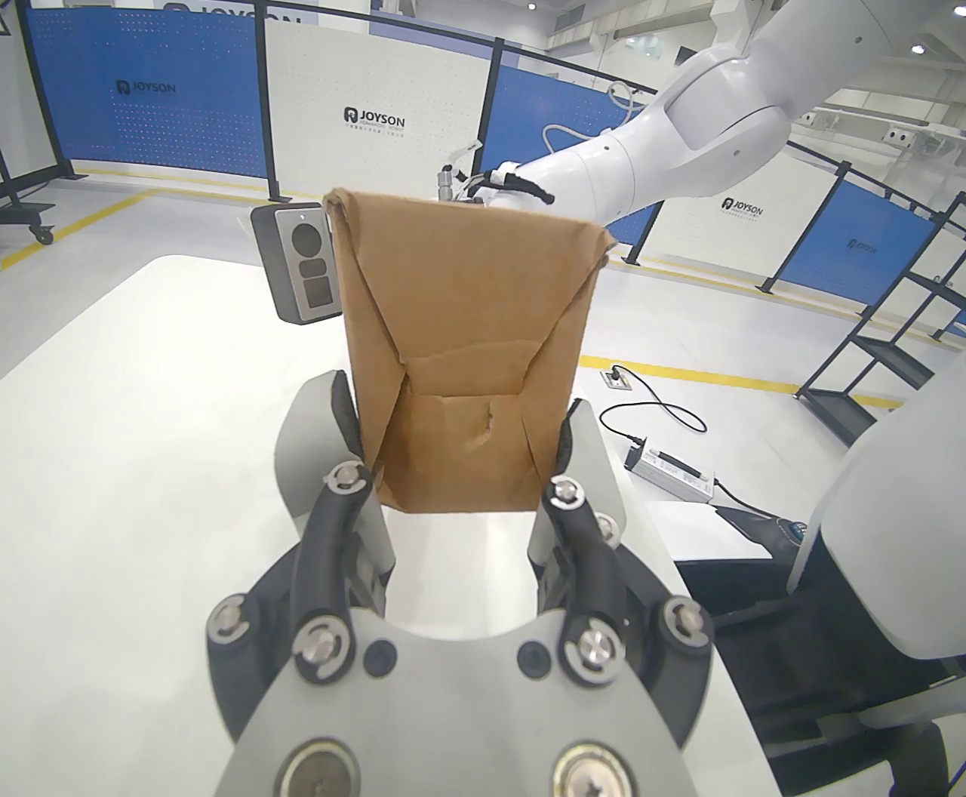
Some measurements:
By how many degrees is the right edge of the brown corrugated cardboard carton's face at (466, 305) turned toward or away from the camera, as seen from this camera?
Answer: away from the camera by 5 deg
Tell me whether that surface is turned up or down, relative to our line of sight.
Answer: down
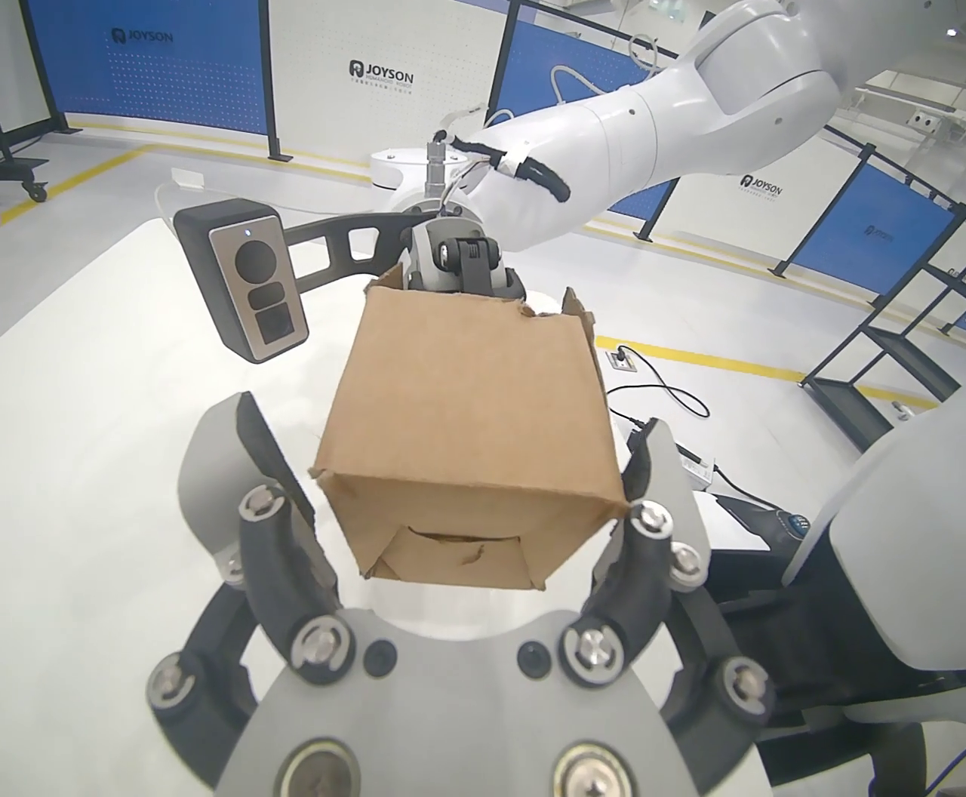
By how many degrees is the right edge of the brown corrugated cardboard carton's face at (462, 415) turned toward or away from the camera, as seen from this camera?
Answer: away from the camera by 4 deg
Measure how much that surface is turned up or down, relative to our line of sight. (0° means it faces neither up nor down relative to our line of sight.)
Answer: up by 34 deg
